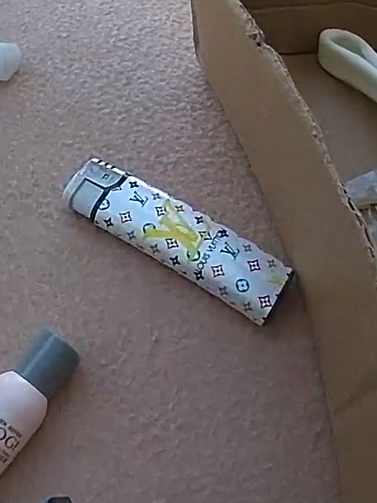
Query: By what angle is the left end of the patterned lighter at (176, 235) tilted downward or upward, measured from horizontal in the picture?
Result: 31 degrees upward
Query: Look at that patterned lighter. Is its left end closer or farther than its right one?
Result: farther
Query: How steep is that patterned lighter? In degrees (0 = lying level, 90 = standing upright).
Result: 1 degree
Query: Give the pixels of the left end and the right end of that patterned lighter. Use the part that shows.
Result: (71, 176) and (276, 301)
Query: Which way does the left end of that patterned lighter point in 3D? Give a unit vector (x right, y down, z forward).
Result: [-0.84, -0.50, 0.21]
